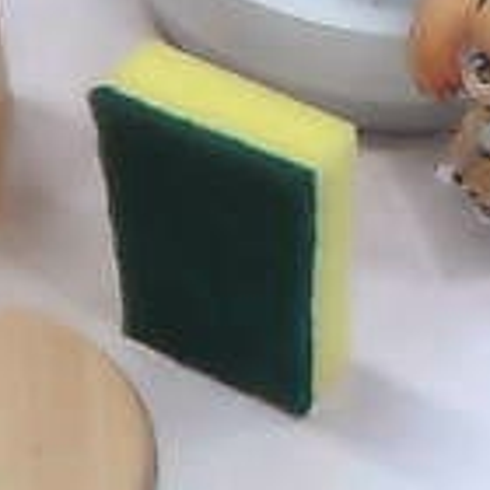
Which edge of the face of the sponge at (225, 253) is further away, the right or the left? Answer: The left edge
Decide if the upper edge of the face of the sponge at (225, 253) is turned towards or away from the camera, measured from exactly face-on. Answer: Towards
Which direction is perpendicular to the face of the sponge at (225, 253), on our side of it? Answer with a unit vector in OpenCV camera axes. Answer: x=-0.49, y=0.60, z=-0.63
